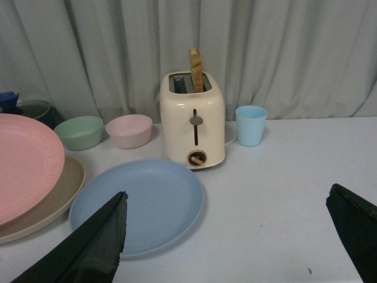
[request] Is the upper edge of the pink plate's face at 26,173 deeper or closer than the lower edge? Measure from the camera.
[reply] deeper
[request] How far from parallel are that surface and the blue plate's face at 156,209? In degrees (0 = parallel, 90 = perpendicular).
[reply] 27°
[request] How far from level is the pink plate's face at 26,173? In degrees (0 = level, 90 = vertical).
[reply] 25°
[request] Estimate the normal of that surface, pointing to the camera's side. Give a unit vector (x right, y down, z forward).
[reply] x=0.20, y=-0.56, z=-0.80
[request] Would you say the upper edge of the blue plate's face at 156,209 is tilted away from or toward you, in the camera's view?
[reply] away from me
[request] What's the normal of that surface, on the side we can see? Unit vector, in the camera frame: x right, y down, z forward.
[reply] x=-0.06, y=-0.84, z=-0.54
